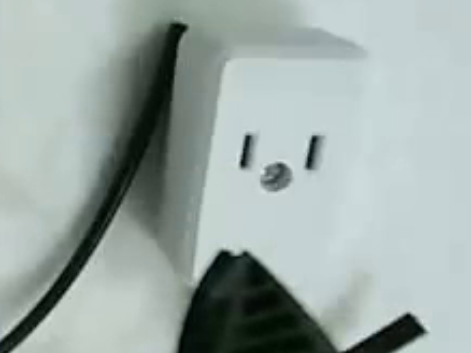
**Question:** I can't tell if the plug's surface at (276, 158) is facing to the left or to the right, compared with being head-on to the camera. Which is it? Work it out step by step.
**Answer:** Normal (right, down, forward): x=0.33, y=0.36, z=-0.87
Result: Right

